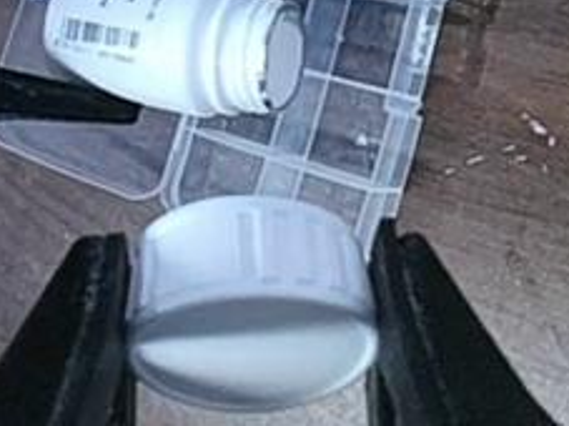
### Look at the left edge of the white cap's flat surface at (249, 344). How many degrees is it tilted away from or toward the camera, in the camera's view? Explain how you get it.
Normal (right, down, forward): (0.07, 0.73, -0.68)
Result: Toward by 3°

